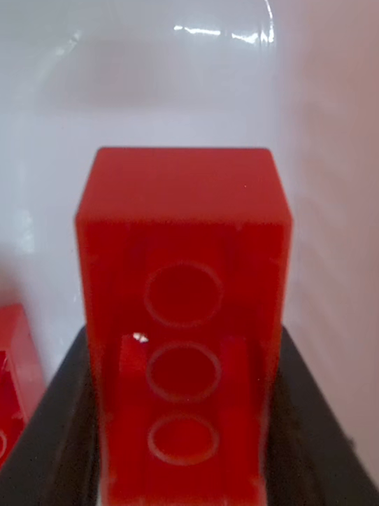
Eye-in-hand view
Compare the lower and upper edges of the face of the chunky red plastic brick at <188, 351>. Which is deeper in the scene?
Lower.
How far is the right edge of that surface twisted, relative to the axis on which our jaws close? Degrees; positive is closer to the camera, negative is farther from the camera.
3
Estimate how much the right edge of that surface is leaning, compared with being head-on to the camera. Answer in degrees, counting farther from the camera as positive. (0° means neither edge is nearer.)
-2
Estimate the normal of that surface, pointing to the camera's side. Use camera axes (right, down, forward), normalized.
(-0.02, 0.54, -0.84)
